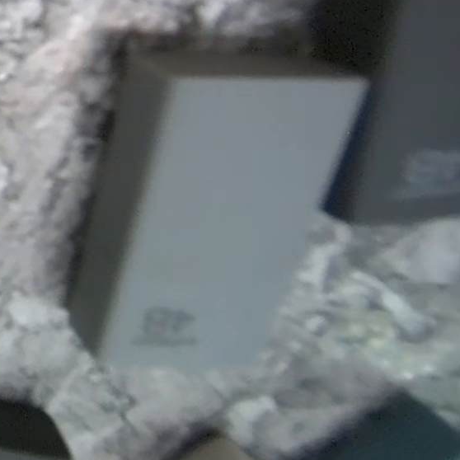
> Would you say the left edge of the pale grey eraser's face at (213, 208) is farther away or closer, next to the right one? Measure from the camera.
closer
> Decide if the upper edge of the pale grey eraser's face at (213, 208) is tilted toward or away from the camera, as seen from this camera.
toward the camera
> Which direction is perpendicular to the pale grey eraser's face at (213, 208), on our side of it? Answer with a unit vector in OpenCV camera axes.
x=0.59, y=0.53, z=-0.62
